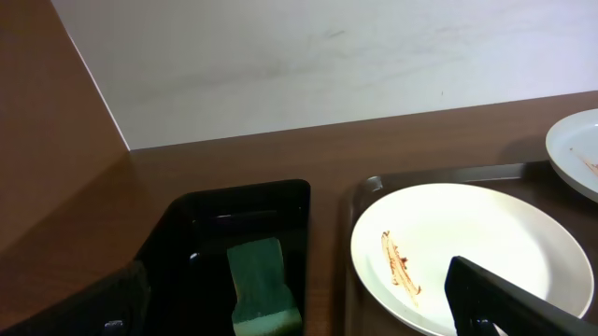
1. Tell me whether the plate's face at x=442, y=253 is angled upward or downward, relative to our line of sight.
upward
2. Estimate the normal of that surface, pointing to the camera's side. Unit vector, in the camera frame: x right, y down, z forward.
(-0.19, -0.84, -0.50)
